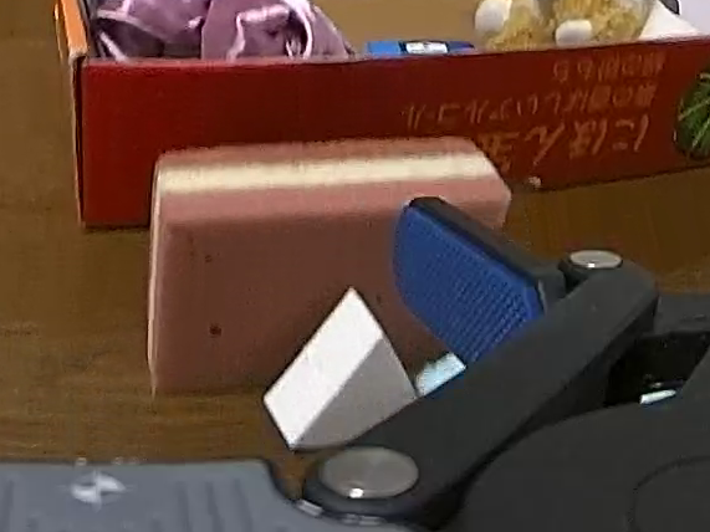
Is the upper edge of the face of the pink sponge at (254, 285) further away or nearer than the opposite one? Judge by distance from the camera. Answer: Nearer
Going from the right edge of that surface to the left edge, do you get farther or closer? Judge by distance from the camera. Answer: Closer
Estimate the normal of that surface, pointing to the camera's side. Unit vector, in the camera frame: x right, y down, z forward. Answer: (0.28, 0.62, -0.73)
